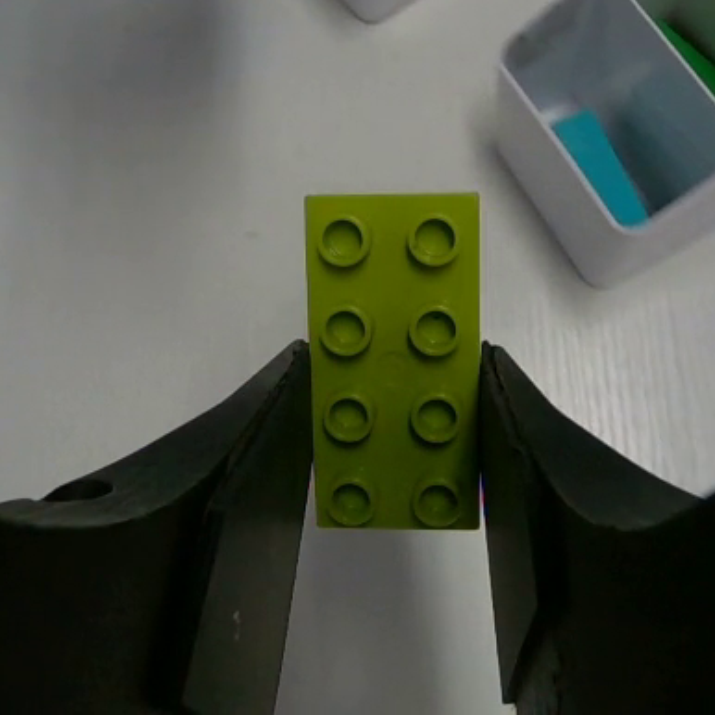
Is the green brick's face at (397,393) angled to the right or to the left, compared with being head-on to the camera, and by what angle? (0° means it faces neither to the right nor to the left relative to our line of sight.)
to the left by 5 deg

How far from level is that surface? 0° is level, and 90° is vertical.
24 deg

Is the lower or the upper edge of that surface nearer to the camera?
the upper edge

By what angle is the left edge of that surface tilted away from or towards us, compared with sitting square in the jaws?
away from us by 2 deg

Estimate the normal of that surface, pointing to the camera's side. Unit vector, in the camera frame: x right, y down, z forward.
x=-0.13, y=0.20, z=-0.97

